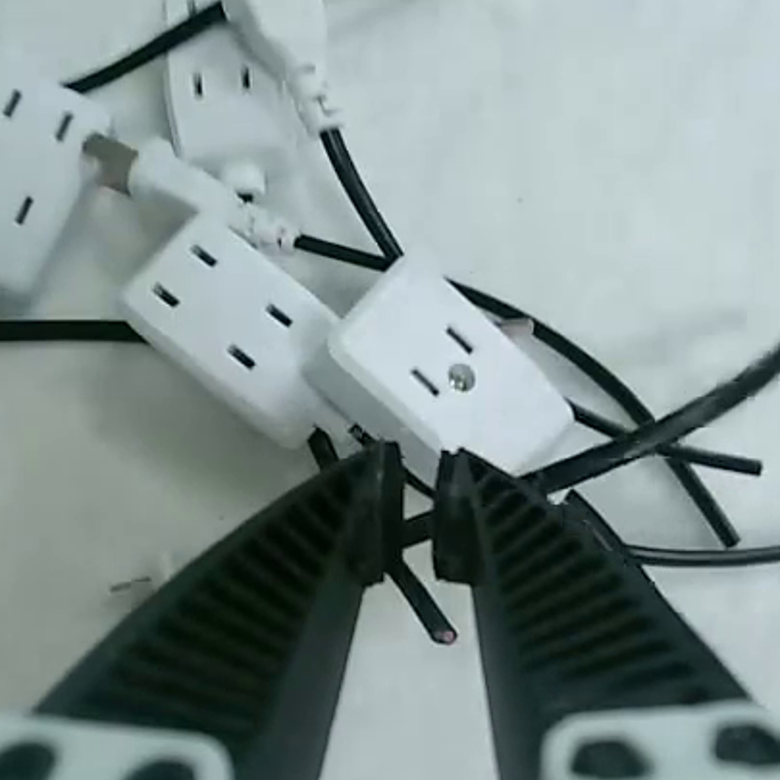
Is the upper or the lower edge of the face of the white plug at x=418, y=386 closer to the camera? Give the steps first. Normal (right, down, forward): (0.18, -0.23, -0.96)
Result: the lower edge
